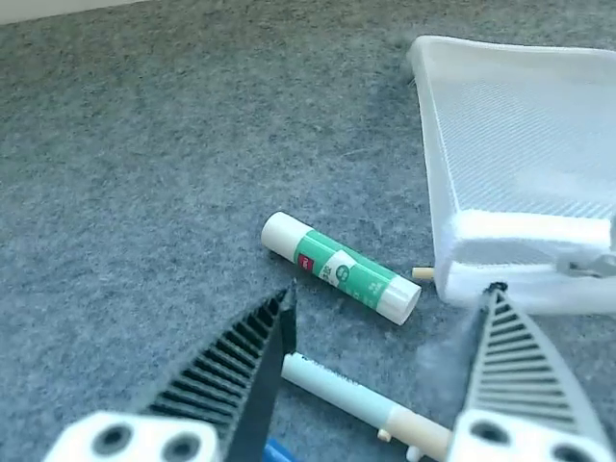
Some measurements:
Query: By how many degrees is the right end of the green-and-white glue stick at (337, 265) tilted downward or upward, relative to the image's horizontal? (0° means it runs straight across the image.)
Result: 31 deg down
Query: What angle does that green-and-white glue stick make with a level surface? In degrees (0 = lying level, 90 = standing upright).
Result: 3 deg
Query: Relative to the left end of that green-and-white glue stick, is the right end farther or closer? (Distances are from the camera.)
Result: closer
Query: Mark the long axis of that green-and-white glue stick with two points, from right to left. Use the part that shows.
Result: (411, 309) and (266, 223)
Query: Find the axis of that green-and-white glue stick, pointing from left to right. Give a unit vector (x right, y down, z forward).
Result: x=0.77, y=0.44, z=-0.47
